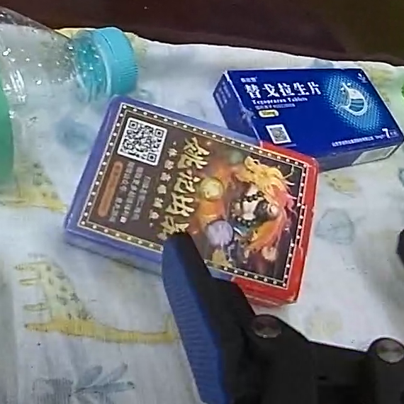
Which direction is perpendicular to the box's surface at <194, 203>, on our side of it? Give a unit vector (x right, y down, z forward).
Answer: [0.26, -0.31, -0.91]
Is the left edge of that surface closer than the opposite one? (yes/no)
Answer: yes
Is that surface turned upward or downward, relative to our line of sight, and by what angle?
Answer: upward by 19 degrees
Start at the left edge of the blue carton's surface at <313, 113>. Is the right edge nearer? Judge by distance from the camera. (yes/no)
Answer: no
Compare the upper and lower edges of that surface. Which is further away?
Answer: the upper edge
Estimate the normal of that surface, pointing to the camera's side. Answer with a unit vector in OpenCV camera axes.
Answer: [0.35, -0.45, -0.82]
